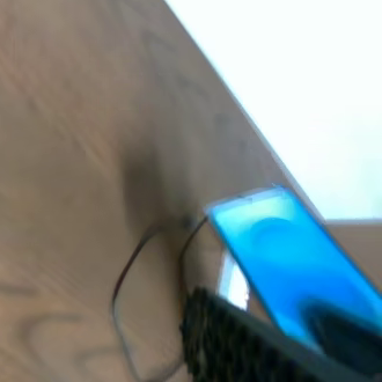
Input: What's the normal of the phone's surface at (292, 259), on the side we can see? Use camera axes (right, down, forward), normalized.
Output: [-0.05, -0.54, -0.84]
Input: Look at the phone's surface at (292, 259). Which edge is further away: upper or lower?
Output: the upper edge
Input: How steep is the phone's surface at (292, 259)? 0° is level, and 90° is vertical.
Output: 67 degrees
